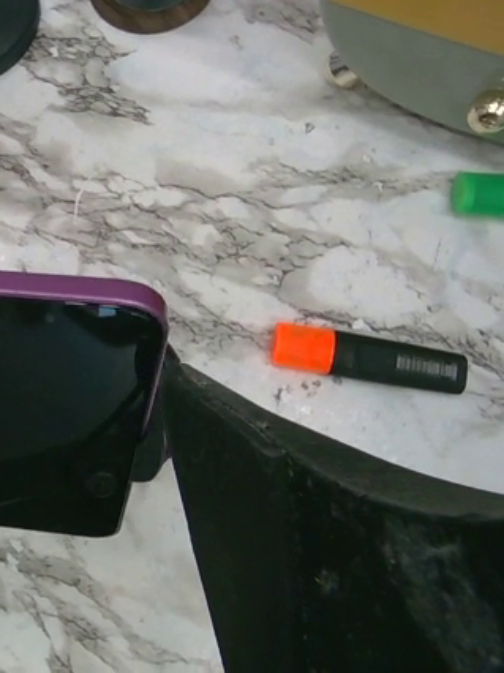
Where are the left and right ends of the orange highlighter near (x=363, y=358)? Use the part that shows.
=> (x=273, y=342) and (x=467, y=376)
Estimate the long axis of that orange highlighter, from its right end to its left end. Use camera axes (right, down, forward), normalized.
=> [-0.97, -0.17, -0.18]
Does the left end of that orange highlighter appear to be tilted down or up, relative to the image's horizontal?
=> Up.
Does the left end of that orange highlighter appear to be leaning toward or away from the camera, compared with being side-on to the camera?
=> Toward the camera.
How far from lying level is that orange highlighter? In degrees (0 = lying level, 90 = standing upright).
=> 2°.
